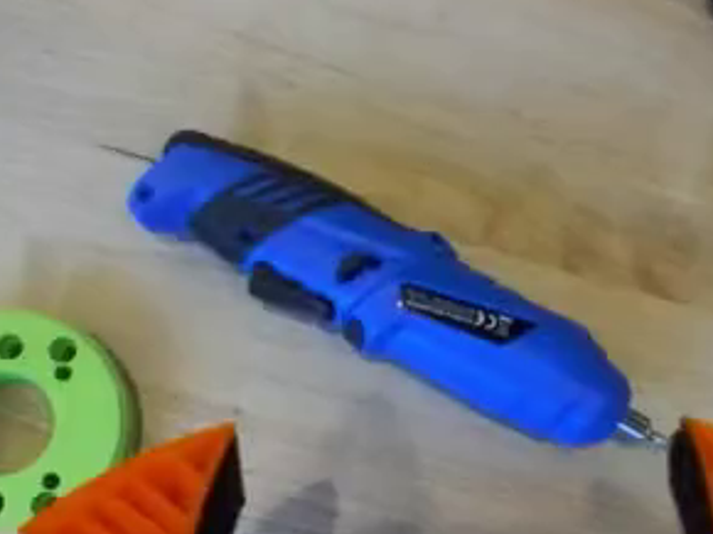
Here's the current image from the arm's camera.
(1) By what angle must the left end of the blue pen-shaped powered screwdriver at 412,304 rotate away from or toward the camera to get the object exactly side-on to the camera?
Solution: Turn it toward the camera by 8 degrees
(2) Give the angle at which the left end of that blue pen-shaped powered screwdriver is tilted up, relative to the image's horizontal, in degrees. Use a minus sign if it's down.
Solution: 30
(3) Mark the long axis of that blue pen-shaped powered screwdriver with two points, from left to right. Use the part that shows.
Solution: 151,155 and 661,446
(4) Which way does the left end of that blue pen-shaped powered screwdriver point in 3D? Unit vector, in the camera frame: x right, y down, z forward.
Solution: x=-0.85, y=-0.48, z=0.20
